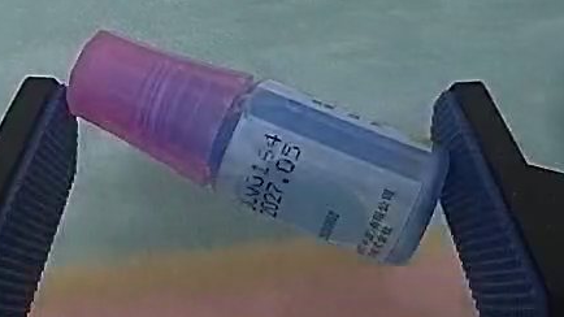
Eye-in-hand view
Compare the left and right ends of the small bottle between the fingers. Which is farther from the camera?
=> left
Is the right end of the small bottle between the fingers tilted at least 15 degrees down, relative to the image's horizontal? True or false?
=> true
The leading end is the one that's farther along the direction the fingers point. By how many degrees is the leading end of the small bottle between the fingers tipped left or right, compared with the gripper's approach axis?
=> left by 66 degrees
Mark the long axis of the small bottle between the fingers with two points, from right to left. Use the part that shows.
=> (434, 216) and (74, 60)
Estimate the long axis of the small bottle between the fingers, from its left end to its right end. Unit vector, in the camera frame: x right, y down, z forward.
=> x=0.90, y=0.40, z=-0.16
